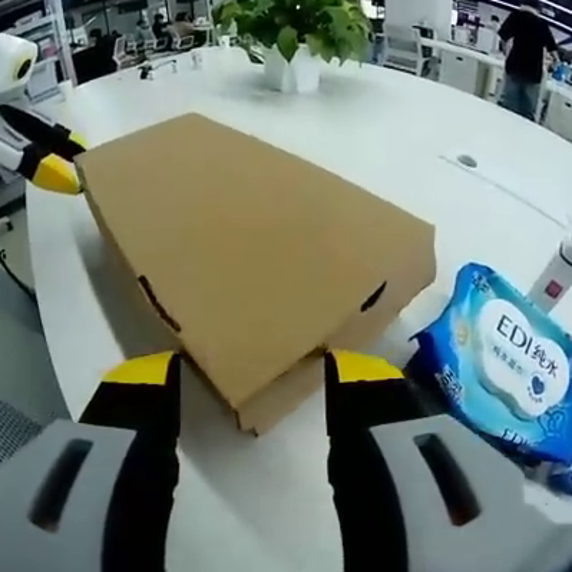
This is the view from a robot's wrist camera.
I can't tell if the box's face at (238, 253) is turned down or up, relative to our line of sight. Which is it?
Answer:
Up
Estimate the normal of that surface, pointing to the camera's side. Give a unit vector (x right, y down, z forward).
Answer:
[0.03, -0.61, -0.79]
